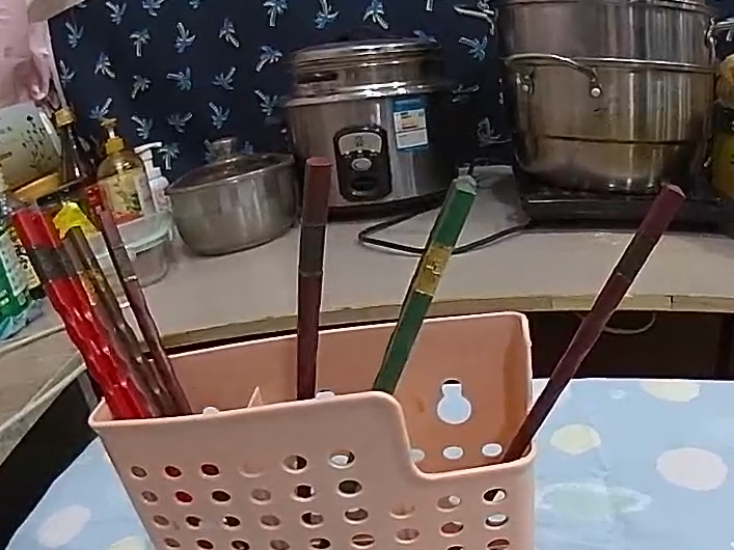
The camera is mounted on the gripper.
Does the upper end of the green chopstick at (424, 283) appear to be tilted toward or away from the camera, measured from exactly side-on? toward the camera
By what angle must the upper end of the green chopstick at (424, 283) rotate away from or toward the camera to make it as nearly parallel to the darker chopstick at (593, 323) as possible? turn it 4° away from the camera
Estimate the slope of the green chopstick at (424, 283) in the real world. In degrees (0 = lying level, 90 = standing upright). 63°
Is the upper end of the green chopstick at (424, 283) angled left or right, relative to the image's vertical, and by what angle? 22° right
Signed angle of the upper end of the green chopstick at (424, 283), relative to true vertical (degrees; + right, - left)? 26
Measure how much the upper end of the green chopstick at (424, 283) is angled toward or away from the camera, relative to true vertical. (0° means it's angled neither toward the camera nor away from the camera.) 6° toward the camera
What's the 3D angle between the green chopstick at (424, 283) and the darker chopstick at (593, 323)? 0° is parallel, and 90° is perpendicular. 5°
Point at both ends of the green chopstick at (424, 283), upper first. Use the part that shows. (469, 175) and (382, 392)
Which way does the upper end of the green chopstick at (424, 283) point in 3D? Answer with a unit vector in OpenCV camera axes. (0.28, -0.87, -0.40)
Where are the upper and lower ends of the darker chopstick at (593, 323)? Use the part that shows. (677, 186) and (508, 461)
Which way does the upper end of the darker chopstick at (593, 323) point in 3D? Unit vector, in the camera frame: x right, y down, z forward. (0.35, -0.88, -0.34)
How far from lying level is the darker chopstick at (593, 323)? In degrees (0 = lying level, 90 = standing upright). 60°
